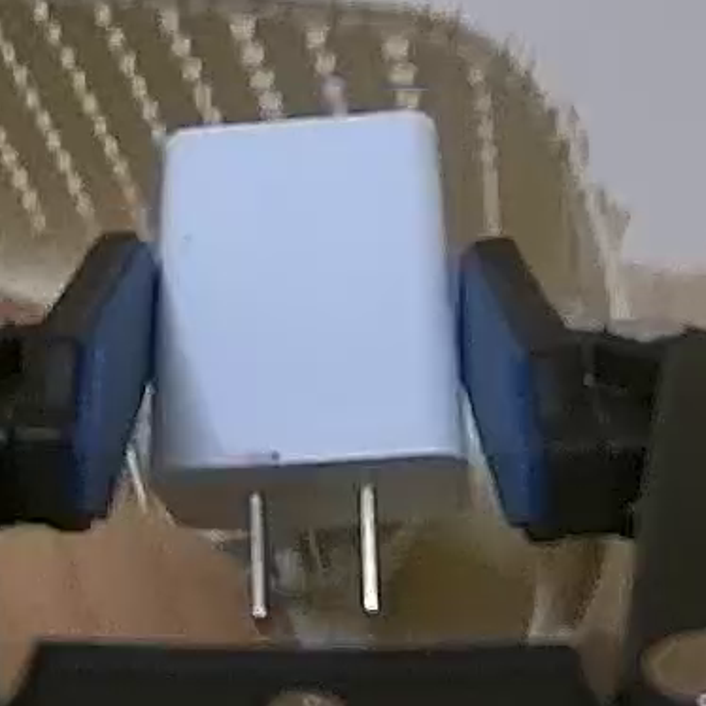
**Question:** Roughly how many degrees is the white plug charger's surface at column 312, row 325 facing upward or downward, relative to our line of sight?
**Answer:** 30° up.

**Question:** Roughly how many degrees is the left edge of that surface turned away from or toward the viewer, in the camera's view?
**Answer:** 4° away.

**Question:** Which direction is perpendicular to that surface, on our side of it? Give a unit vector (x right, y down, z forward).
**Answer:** [-0.04, -0.48, -0.88]

